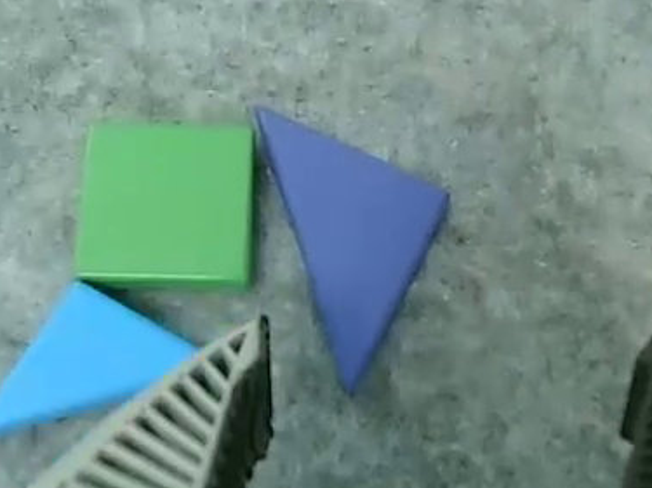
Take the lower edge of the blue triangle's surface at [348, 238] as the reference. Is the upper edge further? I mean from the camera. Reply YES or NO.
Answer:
YES
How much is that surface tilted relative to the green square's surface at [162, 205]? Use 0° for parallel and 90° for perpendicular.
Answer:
2 degrees
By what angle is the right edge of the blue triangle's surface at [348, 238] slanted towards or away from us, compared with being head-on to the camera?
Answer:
2 degrees away from us
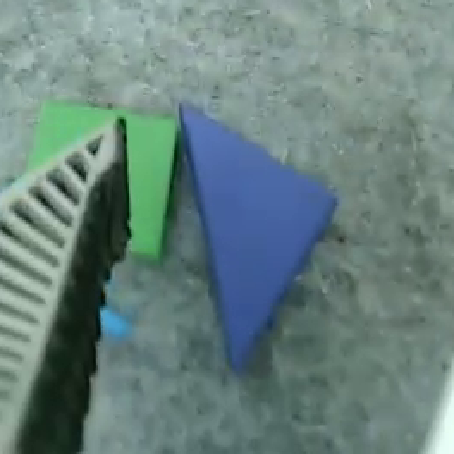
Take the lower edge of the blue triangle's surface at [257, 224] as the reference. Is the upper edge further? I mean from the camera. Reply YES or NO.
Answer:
YES
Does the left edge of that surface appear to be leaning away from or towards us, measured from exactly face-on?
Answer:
towards us
